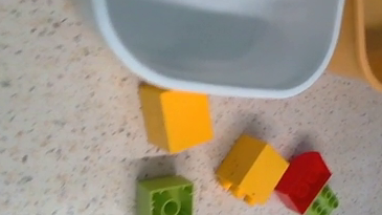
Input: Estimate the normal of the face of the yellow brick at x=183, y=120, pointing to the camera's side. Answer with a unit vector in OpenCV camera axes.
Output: x=0.48, y=0.17, z=-0.86
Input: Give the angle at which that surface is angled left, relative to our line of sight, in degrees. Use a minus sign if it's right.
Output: -28
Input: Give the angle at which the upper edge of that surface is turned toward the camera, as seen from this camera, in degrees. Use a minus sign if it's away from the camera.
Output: 13
